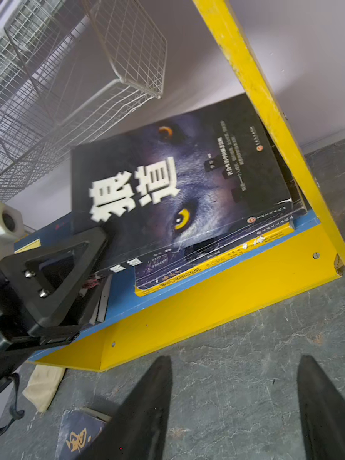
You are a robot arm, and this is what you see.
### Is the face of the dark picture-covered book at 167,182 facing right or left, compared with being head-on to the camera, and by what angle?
24° left

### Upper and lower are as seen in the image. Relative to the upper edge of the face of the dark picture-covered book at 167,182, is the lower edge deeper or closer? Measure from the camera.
closer

